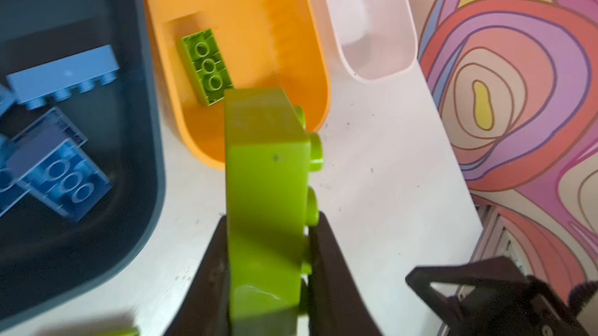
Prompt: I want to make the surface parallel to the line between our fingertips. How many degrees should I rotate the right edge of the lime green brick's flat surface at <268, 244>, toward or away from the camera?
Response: Turn it 4° toward the camera

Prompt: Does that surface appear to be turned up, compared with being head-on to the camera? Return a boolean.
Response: False

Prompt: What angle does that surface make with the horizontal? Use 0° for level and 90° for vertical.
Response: 38°

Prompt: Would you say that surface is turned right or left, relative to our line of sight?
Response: Right

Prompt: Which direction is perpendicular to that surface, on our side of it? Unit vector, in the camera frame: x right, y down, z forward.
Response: (0.20, 0.54, -0.82)

